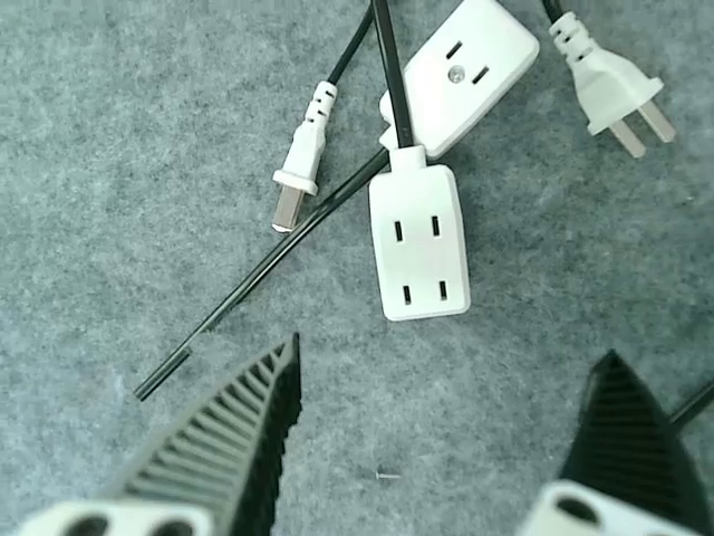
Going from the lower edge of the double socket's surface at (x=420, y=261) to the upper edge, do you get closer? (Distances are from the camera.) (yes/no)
Yes
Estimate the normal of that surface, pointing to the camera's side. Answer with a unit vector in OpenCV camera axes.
(-0.05, 0.17, -0.98)
